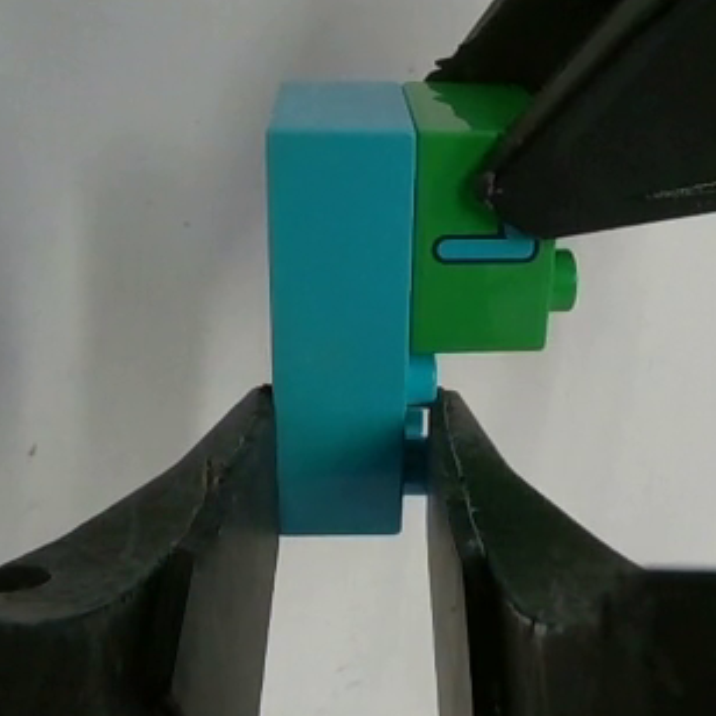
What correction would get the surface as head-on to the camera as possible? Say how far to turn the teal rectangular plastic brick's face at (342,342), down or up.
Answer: Turn it up by 28 deg.
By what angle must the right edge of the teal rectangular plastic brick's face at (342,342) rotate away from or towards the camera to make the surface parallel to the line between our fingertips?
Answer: Turn it towards the camera by 2 deg.
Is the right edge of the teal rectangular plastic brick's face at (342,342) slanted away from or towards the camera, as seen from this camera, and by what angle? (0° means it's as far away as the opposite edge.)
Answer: Towards by 2 deg.
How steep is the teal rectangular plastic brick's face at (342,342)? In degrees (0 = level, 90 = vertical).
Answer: 42 deg.
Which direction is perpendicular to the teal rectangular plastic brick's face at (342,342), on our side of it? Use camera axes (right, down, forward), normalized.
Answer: [-0.01, 0.49, -0.87]
